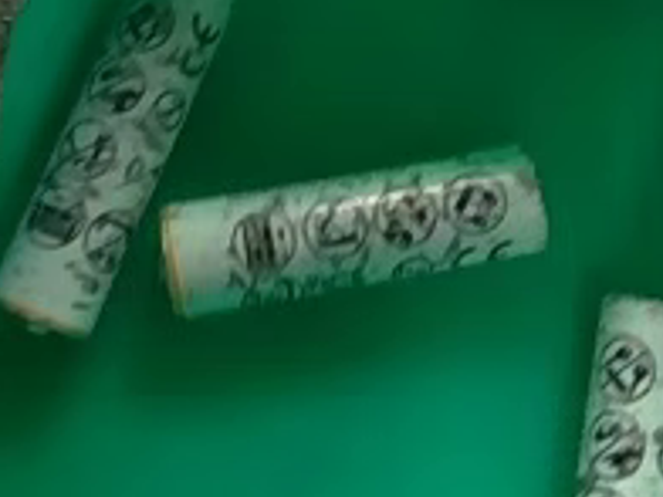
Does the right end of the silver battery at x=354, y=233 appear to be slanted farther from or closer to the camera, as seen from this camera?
Farther from the camera
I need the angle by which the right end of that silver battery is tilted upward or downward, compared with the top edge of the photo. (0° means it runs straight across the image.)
Upward by 11 deg
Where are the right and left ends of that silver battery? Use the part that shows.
x=542, y=197 and x=166, y=267
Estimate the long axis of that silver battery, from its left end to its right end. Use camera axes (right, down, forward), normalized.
[0.97, -0.18, 0.14]
